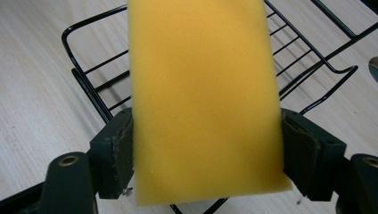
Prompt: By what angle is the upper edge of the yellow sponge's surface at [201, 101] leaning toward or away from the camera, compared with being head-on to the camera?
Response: Away by 7°.

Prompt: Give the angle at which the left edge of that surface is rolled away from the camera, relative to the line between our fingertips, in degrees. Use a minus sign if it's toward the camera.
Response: 0

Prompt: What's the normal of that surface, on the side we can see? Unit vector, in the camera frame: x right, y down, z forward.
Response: (0.01, -0.09, -1.00)

